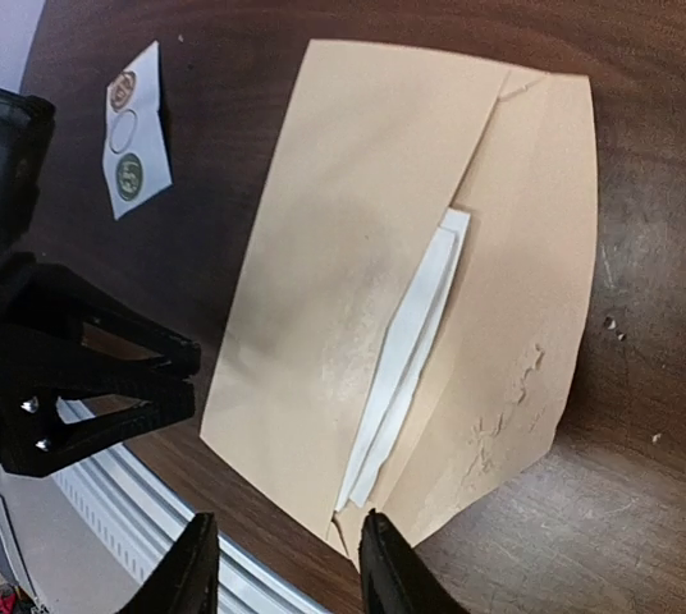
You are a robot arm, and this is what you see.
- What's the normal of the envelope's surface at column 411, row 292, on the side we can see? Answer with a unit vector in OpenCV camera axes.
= (-0.50, 0.04, -0.86)
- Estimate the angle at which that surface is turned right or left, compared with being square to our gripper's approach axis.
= 40° left
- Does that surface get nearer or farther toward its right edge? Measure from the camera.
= nearer
